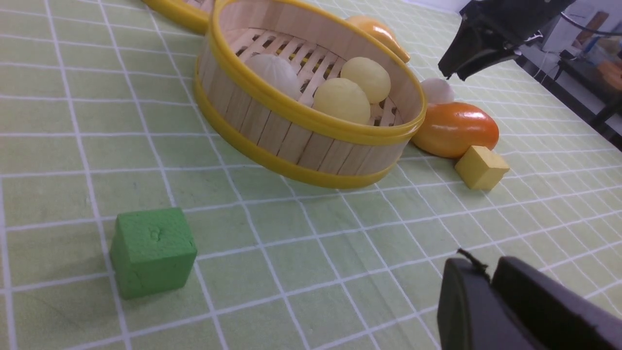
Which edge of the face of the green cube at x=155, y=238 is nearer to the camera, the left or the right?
The left edge.
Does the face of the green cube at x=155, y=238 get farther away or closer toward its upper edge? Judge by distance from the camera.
Farther away.
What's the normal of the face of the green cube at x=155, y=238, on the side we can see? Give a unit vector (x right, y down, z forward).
[0.40, -0.69, -0.61]
